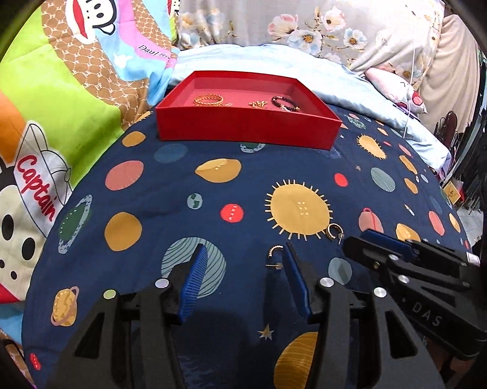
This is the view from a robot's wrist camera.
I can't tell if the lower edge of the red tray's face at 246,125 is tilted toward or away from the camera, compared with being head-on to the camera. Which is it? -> Away.
